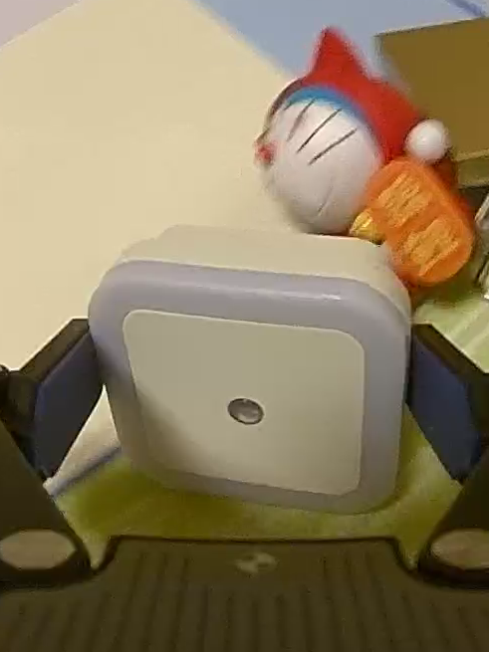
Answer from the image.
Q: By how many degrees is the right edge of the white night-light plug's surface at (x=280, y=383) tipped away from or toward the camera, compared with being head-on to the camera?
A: 14° toward
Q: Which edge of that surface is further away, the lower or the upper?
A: lower
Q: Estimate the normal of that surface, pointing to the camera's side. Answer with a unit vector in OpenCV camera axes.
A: x=-0.25, y=0.47, z=-0.85
